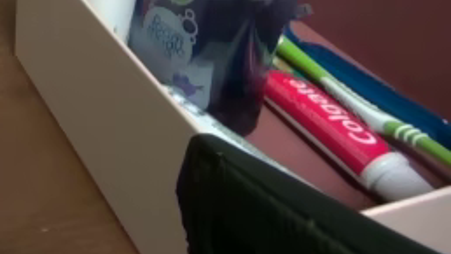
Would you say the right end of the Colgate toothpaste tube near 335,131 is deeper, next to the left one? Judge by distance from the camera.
no
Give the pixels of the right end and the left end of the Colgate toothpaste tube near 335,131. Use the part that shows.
417,199 and 268,74
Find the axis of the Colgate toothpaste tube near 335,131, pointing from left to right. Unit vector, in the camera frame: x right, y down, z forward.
x=0.56, y=0.65, z=-0.51
